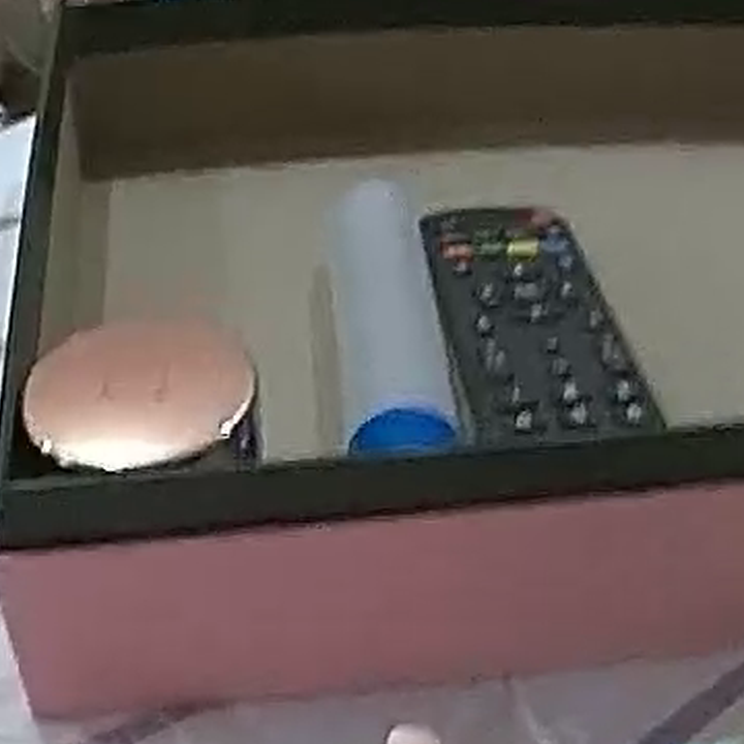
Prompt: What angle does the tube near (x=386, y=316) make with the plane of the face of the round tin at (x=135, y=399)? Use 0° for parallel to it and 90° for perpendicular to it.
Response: 0°

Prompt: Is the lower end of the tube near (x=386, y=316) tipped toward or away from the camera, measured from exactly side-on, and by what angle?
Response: 55° toward the camera

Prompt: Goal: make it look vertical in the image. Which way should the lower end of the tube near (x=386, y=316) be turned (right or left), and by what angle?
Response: turn it 8° left

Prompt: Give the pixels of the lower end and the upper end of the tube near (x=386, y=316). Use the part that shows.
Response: (x=404, y=453) and (x=367, y=179)

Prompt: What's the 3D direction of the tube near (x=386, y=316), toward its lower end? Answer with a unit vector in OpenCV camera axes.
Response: x=0.07, y=0.61, z=-0.79

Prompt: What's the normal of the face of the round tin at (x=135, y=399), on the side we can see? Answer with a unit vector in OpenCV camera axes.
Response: x=-0.01, y=-0.78, z=-0.62

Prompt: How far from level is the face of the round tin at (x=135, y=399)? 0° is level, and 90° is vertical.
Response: 2°

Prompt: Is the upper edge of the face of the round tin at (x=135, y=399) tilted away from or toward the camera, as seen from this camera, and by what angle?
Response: 51° away from the camera

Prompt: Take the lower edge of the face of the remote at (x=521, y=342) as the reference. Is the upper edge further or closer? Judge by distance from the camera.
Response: further

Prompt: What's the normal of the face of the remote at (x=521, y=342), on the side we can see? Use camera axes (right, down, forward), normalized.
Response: x=0.00, y=-0.81, z=-0.58

